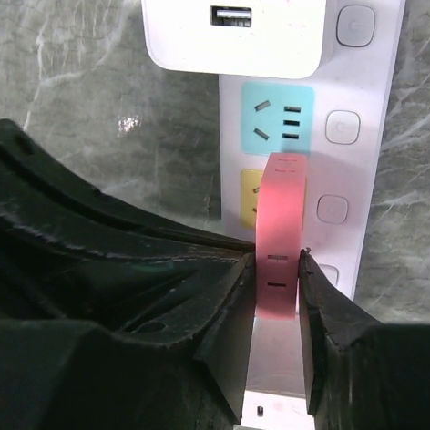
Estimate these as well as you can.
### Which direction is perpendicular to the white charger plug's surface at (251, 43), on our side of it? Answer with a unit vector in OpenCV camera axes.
[-0.31, 0.41, -0.86]

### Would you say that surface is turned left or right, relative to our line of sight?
left

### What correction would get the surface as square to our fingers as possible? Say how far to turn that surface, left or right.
turn it right by 8 deg

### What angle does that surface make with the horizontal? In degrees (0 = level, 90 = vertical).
2 deg

